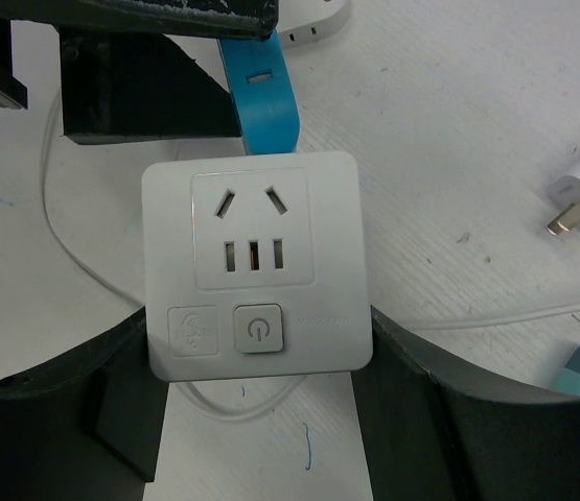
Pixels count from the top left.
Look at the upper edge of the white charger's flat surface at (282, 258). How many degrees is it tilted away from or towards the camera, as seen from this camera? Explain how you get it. Normal (right, down, forward): (0.06, -0.11, -0.99)
Result: 5 deg away.
